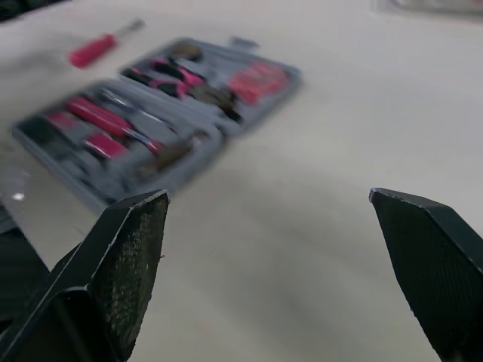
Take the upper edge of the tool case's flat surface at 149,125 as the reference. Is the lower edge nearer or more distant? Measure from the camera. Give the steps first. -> Normal (right, down, forward): [-0.12, -0.64, -0.76]
Result: Nearer.
